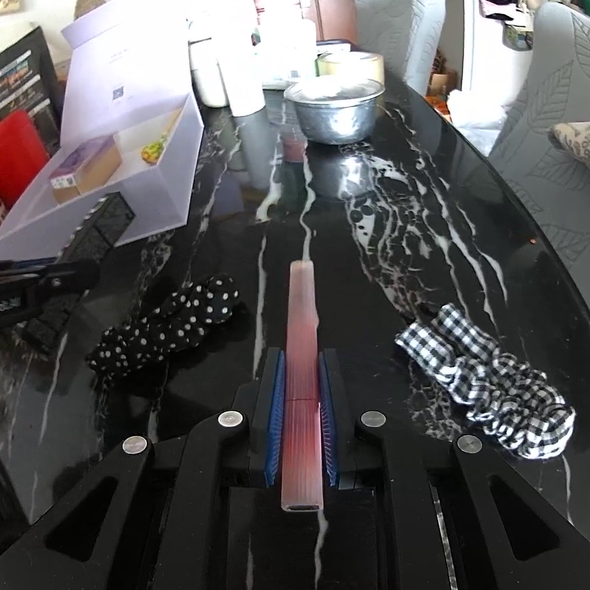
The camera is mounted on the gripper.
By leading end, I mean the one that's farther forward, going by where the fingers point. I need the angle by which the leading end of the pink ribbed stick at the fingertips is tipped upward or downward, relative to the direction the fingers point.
upward by 29 degrees

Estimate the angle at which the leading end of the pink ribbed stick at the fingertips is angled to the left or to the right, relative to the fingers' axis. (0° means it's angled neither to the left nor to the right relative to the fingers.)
to the right by 1 degree

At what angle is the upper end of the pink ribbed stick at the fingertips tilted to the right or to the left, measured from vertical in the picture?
0 degrees

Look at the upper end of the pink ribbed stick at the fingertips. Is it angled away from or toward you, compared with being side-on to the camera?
away from me

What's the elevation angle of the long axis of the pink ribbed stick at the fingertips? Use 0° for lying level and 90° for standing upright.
6 degrees

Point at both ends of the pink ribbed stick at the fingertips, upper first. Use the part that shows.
x=303, y=261 and x=301, y=510

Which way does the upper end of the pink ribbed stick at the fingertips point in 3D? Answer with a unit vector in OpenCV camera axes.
x=0.02, y=-0.74, z=0.68

